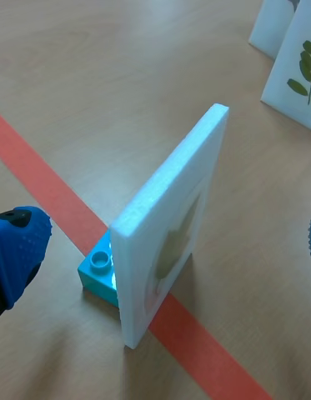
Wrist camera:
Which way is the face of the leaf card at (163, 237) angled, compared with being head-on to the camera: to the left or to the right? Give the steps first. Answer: Normal (right, down, forward): x=0.86, y=0.41, z=-0.31
Result: Right.
